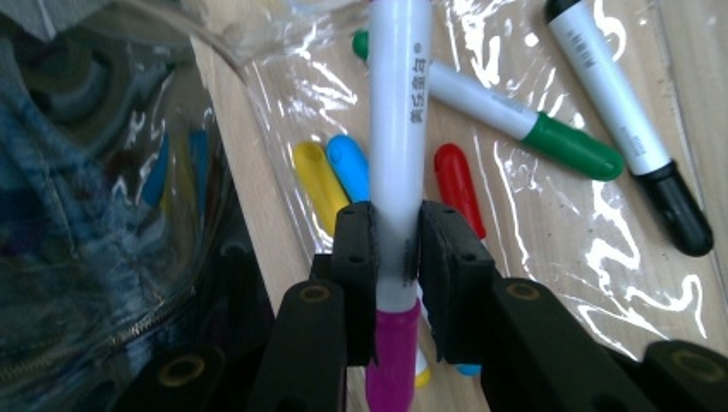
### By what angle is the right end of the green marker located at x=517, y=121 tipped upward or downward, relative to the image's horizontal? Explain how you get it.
Ends: right x=620, y=172; left x=425, y=75
Result: downward by 26°

